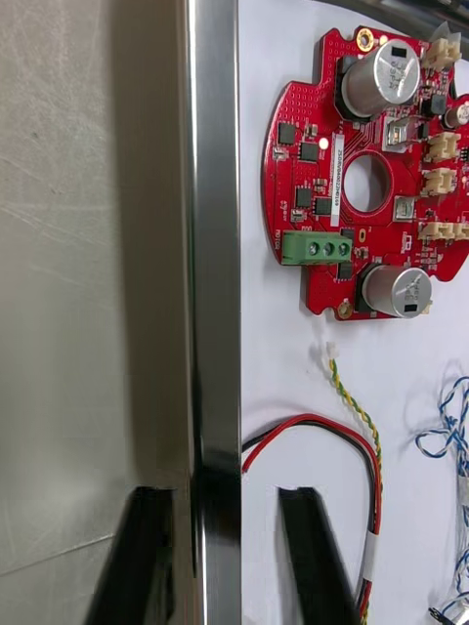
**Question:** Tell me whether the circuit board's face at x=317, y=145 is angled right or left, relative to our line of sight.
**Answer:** right

